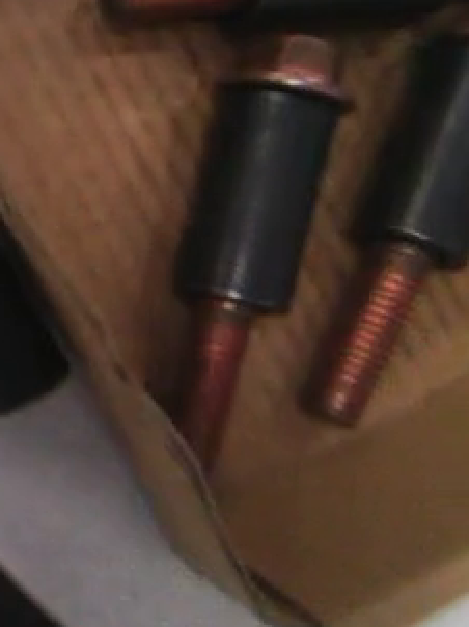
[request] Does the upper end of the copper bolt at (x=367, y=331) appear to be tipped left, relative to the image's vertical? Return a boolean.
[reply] false
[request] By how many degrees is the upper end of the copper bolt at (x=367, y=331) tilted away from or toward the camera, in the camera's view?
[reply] 2 degrees away
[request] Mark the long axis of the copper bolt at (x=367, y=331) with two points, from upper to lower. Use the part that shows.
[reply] (x=409, y=242) and (x=327, y=419)
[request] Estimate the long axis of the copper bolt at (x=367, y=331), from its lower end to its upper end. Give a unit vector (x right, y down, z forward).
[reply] x=0.40, y=-0.92, z=0.01
